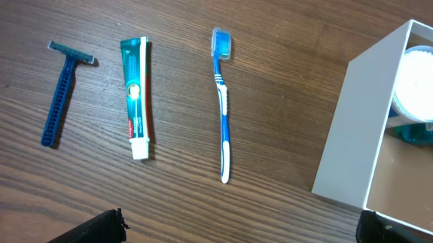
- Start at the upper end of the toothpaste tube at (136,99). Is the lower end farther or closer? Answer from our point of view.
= Closer
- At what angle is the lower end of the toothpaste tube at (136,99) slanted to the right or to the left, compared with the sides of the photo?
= 3 deg to the right
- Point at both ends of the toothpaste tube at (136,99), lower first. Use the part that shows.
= (139,159) and (133,35)
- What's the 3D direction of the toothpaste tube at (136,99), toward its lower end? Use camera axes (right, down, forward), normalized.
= x=0.10, y=0.97, z=-0.24
